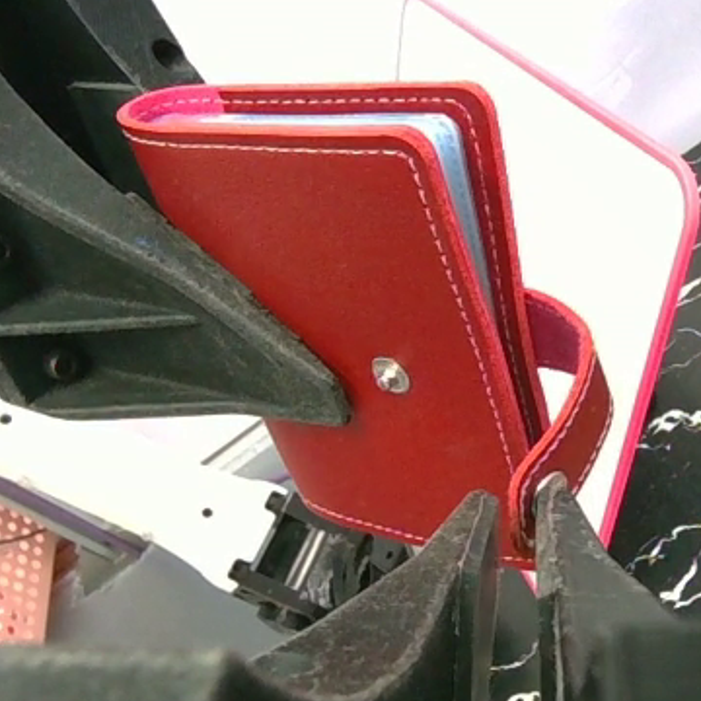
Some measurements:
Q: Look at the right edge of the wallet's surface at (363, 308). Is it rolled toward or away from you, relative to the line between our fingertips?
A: toward
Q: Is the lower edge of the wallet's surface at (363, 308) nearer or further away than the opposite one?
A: further away
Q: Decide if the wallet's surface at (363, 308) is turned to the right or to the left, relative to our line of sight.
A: left
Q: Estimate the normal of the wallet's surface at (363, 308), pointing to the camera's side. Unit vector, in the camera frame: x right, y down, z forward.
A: [-0.56, 0.58, -0.59]
